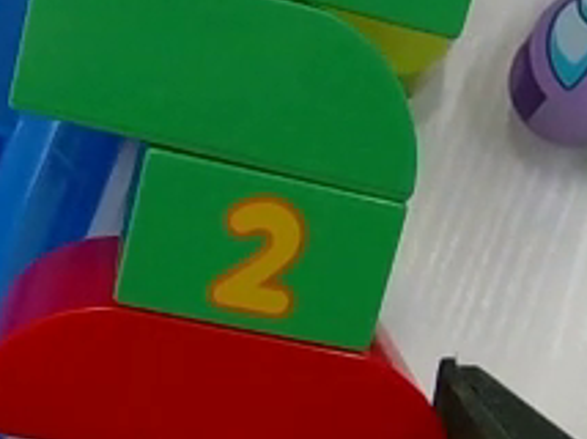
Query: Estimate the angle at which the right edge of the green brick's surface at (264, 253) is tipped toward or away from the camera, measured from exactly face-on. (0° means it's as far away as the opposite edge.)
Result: 5 deg away from the camera
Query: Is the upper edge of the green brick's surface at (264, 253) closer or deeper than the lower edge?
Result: closer
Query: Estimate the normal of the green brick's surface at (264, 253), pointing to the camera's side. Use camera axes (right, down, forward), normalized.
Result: (0.11, 0.26, -0.96)
